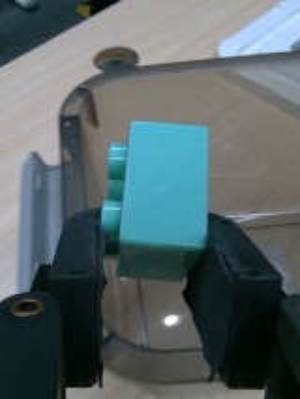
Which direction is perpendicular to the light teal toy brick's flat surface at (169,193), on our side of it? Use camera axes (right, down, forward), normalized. [0.13, -0.44, -0.89]
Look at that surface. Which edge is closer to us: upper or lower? Lower.
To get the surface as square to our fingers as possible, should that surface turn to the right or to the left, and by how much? Turn it left by 3 degrees.
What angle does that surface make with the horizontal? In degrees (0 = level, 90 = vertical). 13 degrees.
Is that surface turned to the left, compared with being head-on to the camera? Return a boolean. False
